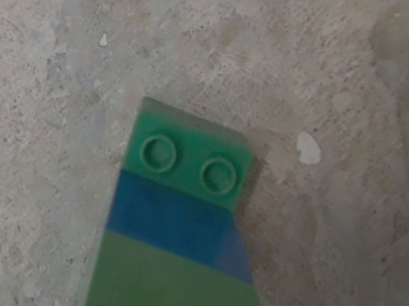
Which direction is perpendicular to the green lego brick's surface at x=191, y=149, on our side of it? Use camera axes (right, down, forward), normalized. [0.10, 0.00, -1.00]
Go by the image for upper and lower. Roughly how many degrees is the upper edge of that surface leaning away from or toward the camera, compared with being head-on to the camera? 0 deg.
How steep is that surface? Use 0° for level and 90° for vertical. 17 deg.
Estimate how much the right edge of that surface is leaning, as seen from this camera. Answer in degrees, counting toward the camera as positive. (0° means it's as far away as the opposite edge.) -4
